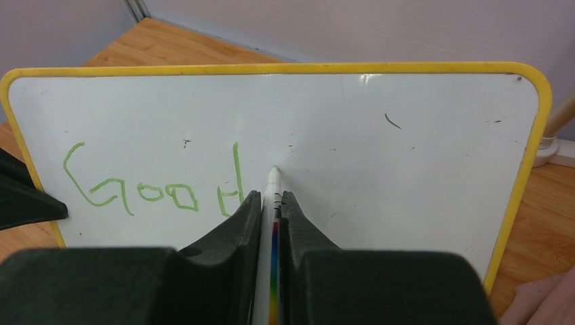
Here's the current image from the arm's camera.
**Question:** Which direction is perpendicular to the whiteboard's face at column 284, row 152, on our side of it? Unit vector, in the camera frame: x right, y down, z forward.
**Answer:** [-0.14, 0.35, -0.93]

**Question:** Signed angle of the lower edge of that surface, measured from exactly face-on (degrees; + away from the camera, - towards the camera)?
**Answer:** 19

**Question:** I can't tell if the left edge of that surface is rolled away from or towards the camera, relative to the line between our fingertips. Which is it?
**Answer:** Away from the camera.

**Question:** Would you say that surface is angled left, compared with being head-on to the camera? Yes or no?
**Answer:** Yes.

